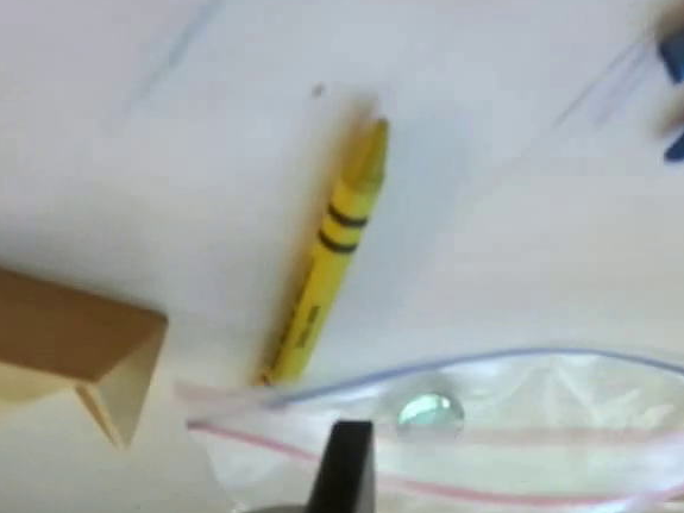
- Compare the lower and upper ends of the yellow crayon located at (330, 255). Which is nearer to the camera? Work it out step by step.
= Ends: lower (278, 388); upper (383, 119)
Axis, upper to lower (right, down, forward): [-0.29, 0.71, 0.64]
Result: The upper end.
